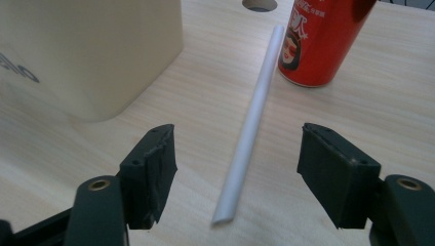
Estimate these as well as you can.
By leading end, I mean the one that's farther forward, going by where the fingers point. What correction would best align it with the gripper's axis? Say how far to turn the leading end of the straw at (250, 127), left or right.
turn it left by 22 degrees
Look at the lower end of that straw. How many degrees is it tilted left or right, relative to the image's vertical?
left by 16 degrees
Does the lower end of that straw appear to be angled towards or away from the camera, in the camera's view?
towards
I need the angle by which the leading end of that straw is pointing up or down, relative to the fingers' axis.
up by 36 degrees
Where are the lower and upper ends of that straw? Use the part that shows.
(221, 227) and (280, 25)
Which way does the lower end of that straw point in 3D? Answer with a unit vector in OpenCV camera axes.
[-0.31, 0.77, -0.56]
